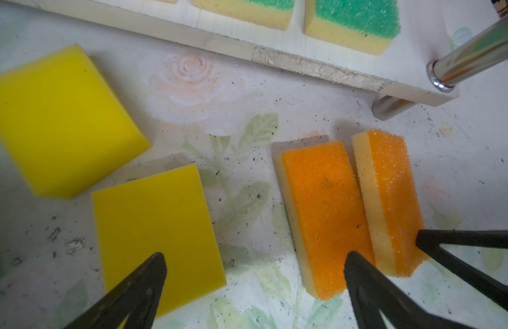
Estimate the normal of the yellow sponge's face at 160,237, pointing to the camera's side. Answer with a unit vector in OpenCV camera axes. (0.22, -0.22, -0.95)
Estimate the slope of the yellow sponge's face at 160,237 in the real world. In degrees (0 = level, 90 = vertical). 1 deg.
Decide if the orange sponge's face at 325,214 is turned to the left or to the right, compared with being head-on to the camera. To the right.
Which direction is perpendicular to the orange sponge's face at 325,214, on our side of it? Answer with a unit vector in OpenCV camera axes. (0.23, -0.21, -0.95)
